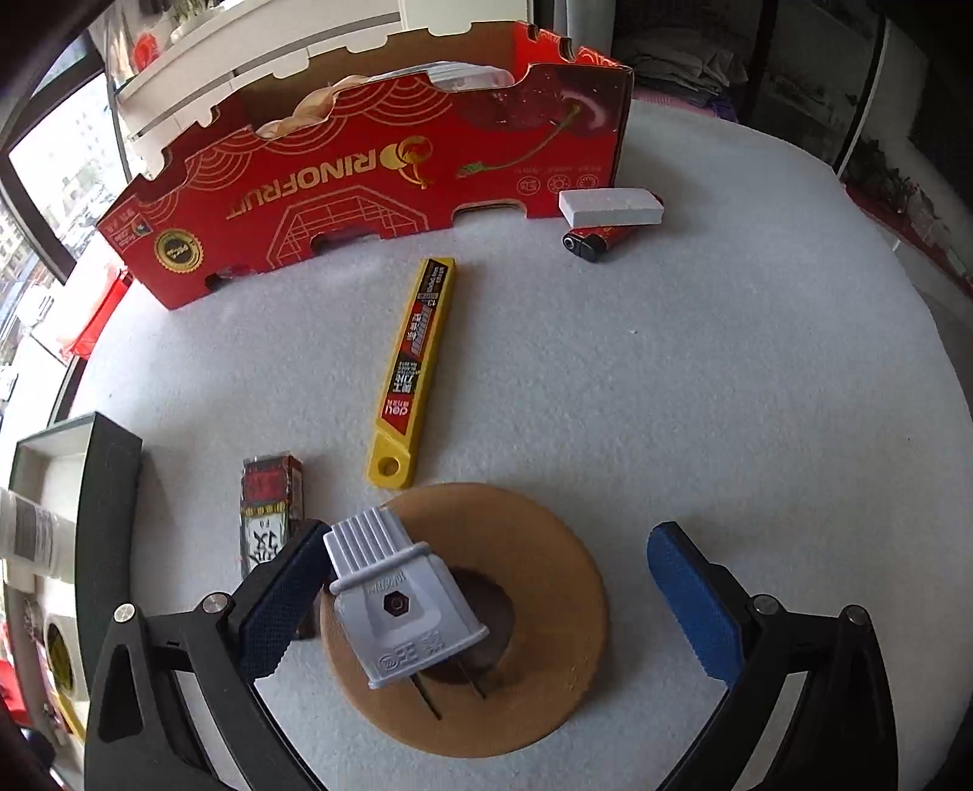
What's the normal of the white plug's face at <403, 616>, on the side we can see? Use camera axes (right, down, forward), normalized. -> [-0.06, -0.49, -0.87]
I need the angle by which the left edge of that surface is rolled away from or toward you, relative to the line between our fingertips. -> away by 3°
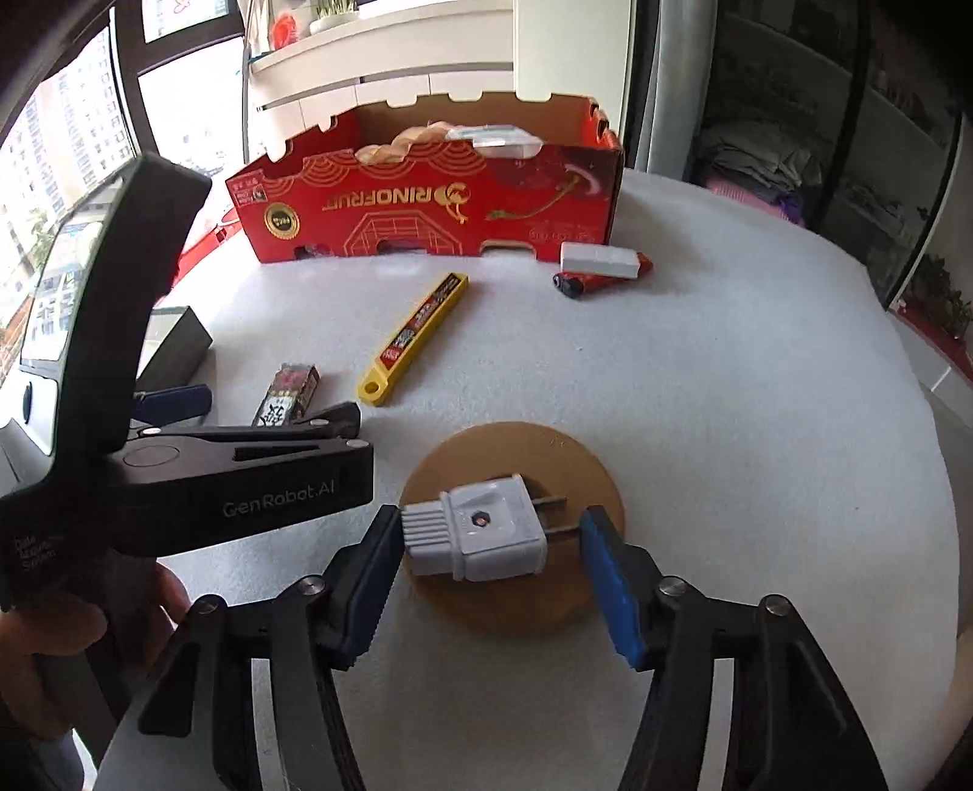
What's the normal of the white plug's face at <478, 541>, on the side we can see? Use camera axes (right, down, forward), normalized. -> [-0.13, -0.65, -0.75]
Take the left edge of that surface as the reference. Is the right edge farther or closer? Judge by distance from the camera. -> closer
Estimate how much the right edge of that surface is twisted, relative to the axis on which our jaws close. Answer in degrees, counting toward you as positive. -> 7
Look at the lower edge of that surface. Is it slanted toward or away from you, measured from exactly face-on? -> toward
